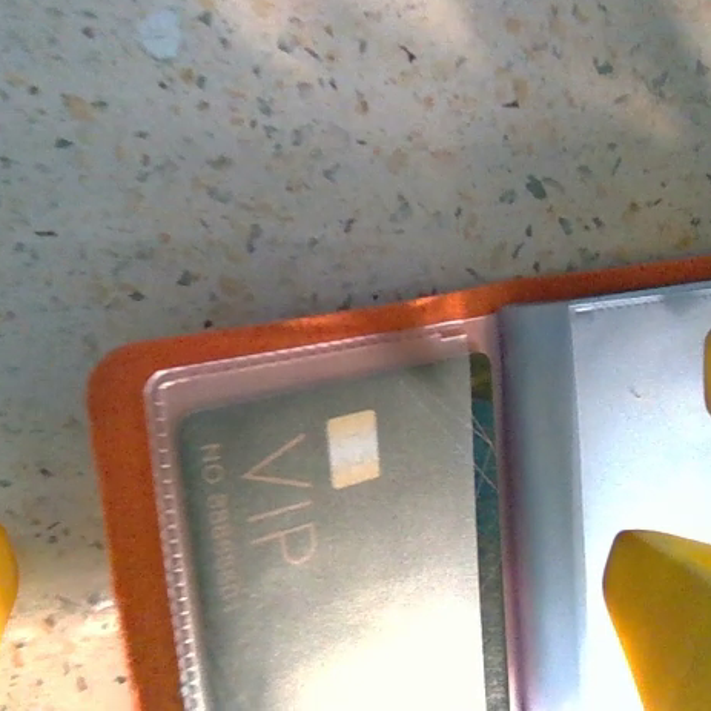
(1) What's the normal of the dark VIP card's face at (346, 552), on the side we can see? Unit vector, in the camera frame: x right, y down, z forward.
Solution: [0.40, 0.11, -0.91]
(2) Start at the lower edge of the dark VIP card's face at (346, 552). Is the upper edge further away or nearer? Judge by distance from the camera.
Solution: Nearer
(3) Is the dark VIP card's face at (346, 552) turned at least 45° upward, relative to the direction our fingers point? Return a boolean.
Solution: False
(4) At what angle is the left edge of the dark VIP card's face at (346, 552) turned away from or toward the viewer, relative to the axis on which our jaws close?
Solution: Toward by 20°
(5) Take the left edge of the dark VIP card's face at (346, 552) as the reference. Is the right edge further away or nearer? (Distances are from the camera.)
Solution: Further away
